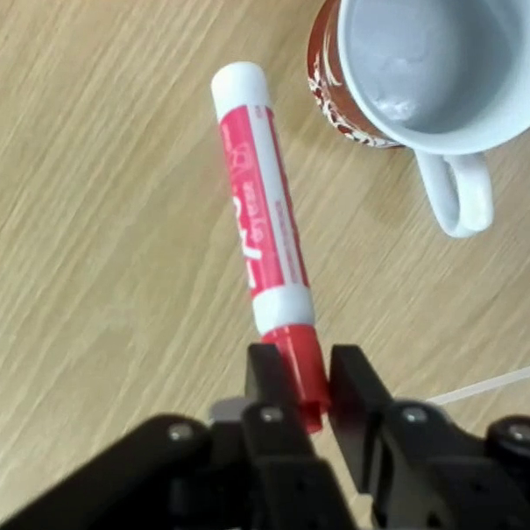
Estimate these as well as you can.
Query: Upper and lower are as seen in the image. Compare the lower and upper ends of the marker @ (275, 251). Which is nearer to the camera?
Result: the lower end
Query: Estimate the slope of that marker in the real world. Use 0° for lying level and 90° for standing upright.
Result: 35°
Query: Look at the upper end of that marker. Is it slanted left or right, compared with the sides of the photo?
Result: left
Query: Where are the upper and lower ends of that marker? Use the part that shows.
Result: (235, 62) and (313, 432)
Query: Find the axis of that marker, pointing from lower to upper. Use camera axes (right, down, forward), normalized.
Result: x=-0.18, y=-0.89, z=0.42
